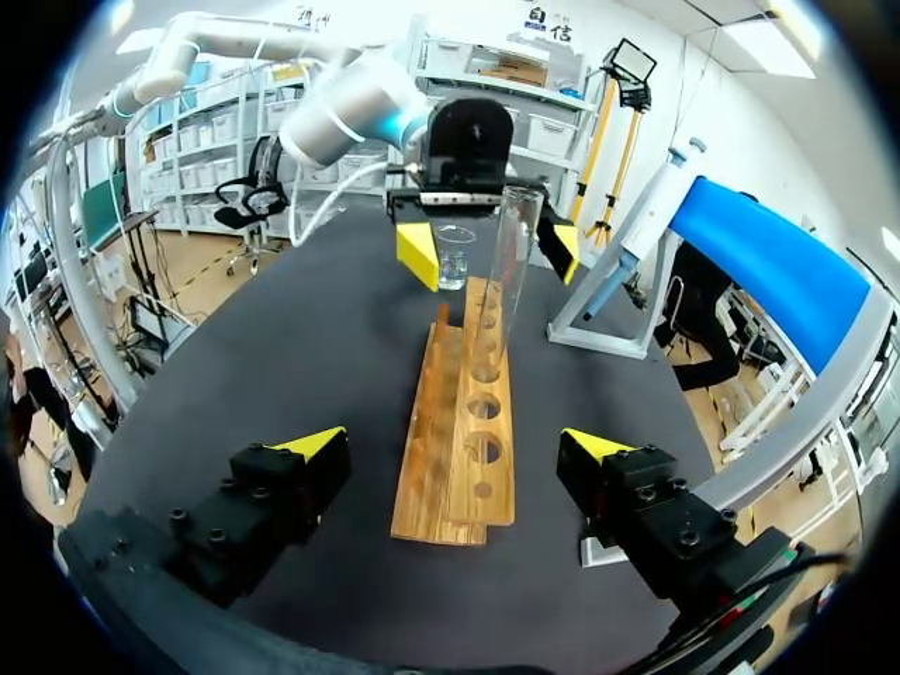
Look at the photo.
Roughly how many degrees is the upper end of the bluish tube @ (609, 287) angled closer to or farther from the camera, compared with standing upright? Farther by 6°
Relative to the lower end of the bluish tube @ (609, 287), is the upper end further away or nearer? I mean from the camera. Nearer
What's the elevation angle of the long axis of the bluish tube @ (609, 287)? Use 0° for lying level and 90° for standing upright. 76°
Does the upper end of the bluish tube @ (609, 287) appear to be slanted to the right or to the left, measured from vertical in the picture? Right
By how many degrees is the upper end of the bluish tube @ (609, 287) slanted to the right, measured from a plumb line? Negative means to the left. 13
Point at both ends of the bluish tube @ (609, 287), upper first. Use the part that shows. (633, 255) and (584, 318)
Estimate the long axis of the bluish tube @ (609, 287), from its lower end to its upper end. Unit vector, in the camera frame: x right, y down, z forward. [0.37, -0.67, -0.64]
